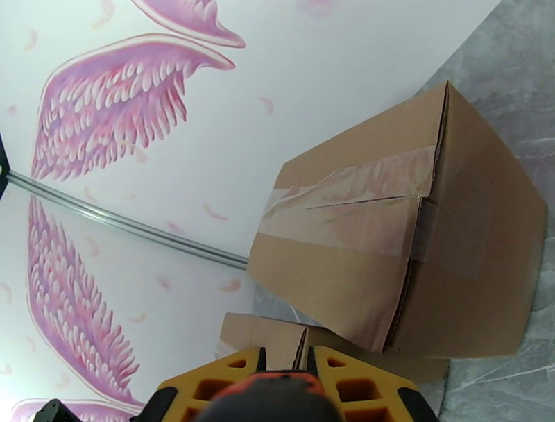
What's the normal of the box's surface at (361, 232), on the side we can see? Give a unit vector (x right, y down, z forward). x=-0.90, y=-0.32, z=-0.30
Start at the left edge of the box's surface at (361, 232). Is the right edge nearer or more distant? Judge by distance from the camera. nearer
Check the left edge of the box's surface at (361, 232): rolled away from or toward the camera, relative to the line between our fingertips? away
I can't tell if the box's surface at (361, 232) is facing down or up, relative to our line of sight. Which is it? up
